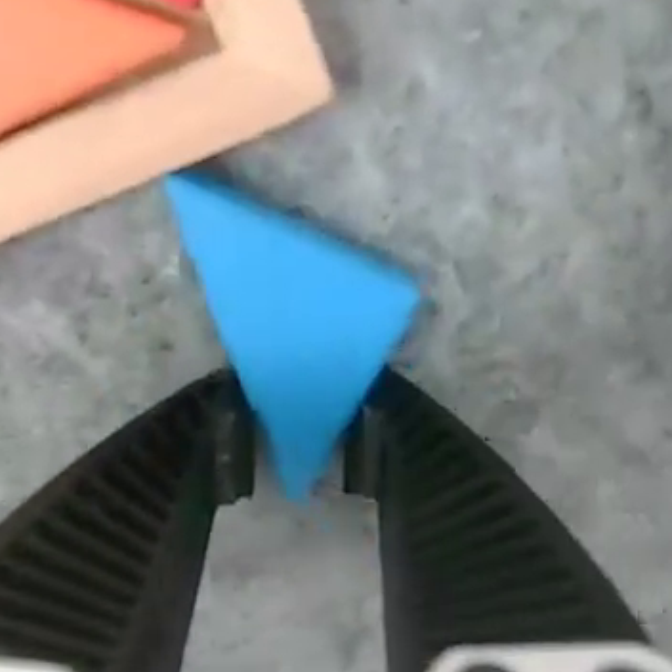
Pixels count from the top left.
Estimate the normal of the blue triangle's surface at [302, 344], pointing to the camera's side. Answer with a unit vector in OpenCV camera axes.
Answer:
(0.02, 0.51, -0.86)
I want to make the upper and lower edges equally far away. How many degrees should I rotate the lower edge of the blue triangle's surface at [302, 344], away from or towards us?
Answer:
turn it towards us by 31°
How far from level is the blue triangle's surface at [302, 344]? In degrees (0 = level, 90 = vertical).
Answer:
6°
